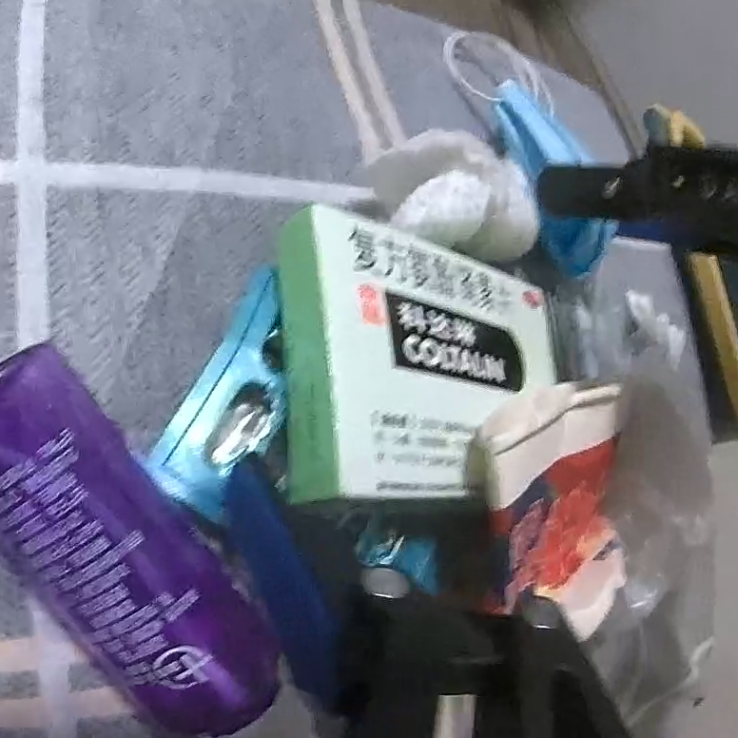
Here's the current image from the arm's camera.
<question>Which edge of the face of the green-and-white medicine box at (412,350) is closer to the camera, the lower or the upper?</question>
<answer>lower</answer>
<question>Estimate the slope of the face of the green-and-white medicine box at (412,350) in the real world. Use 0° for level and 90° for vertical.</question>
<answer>7 degrees</answer>
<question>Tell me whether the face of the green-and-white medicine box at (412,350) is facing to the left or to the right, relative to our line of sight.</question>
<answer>right</answer>
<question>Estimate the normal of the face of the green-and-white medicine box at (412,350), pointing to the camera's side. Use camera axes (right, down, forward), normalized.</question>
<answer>[0.67, -0.30, -0.67]</answer>
